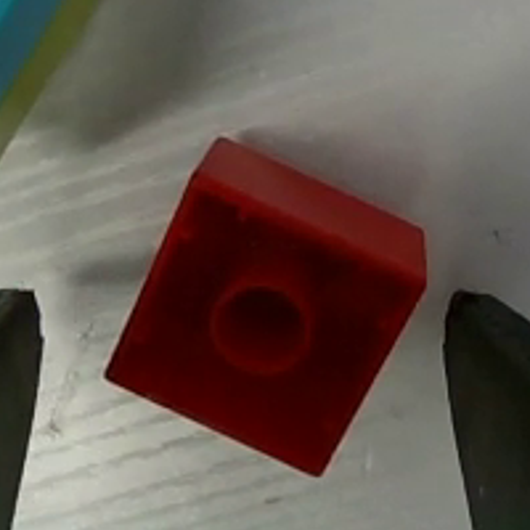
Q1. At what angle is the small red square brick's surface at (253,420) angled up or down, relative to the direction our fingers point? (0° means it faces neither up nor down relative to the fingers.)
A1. Up by 37 deg

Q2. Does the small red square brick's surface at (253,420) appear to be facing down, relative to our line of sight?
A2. Yes

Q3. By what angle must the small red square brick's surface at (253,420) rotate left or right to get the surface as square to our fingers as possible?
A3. Turn it right by 11 deg

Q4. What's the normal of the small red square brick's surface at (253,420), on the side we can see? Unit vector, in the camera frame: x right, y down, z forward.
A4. x=-0.14, y=0.28, z=-0.95

